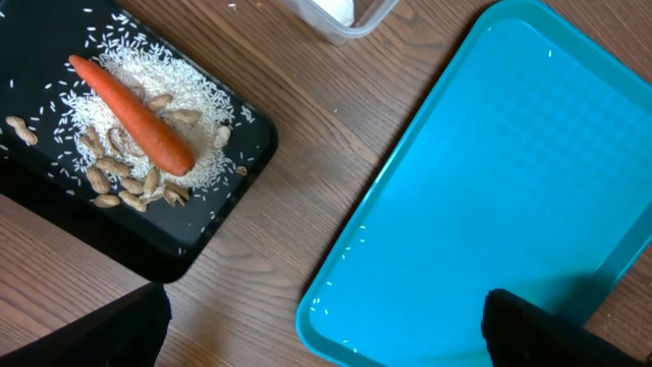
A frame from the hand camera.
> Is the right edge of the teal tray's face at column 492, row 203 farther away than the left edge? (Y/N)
Y
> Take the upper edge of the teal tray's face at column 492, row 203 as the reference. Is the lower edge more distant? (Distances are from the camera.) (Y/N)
Y
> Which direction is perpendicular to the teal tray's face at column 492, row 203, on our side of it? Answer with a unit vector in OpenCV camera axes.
[0.08, 0.21, -0.98]
